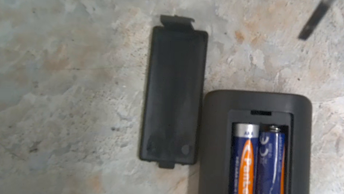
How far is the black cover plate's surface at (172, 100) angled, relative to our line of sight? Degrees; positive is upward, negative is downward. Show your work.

Normal (right, down, forward): [-0.24, -0.06, -0.97]
Result: 3

